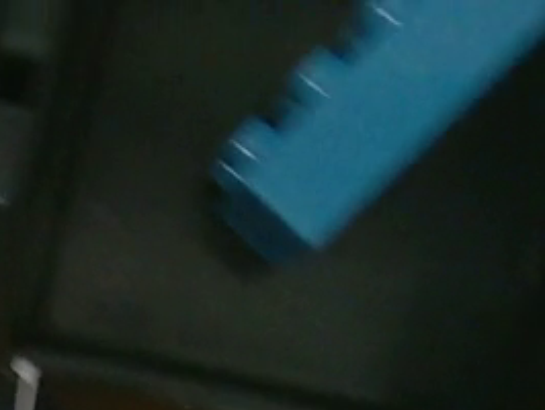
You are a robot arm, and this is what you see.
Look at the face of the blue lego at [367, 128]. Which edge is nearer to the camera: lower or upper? lower
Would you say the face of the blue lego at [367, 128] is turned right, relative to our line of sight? yep
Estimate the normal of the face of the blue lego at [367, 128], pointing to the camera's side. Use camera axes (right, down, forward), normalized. x=0.19, y=-0.17, z=-0.97
